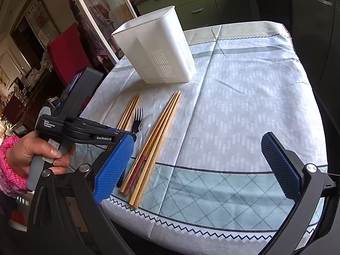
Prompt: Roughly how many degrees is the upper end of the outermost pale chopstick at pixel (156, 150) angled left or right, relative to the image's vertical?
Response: right by 23 deg

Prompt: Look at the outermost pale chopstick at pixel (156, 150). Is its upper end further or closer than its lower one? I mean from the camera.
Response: further

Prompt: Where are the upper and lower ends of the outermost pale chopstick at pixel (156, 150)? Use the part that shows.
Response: (181, 92) and (133, 207)

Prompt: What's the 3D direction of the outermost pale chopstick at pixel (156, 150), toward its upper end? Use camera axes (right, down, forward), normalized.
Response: (0.36, -0.85, 0.38)

